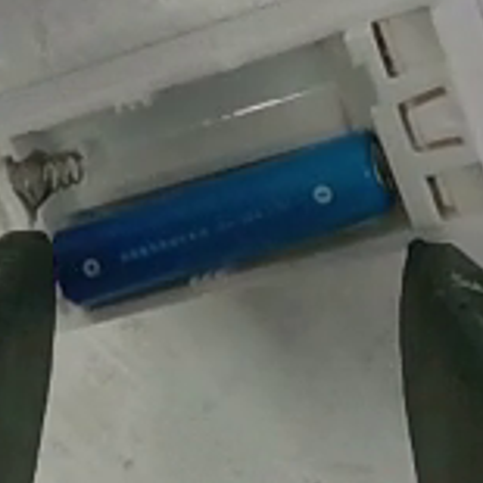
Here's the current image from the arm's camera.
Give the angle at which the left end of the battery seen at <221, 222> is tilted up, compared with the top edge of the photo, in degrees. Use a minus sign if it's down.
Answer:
-18
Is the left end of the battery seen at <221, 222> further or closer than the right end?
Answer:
Further.
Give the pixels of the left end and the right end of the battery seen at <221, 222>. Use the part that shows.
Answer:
<56, 276> and <385, 169>
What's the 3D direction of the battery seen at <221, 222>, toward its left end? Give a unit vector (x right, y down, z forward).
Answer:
(-0.94, 0.30, 0.18)
